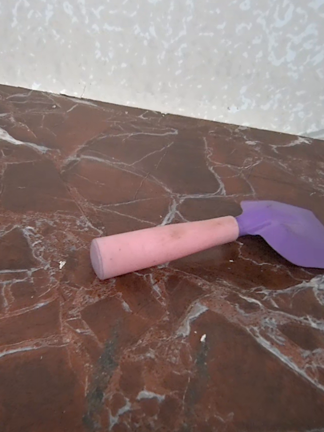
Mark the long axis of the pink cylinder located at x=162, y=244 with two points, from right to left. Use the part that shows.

x=237, y=225 and x=91, y=261

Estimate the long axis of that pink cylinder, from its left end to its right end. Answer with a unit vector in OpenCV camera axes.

(0.91, -0.18, 0.37)

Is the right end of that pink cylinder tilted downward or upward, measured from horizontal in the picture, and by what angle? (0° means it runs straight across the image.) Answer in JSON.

{"direction": "up", "degrees": 14}

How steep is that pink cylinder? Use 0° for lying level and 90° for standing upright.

5°

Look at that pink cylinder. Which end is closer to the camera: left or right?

left

